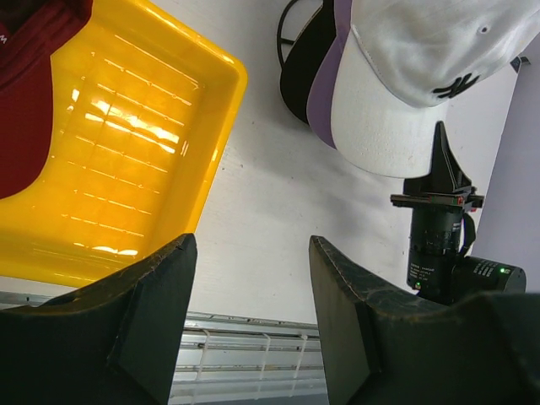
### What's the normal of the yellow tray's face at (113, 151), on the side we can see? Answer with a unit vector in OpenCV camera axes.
[0.57, 0.12, -0.81]

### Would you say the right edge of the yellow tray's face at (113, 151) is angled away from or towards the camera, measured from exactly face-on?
away

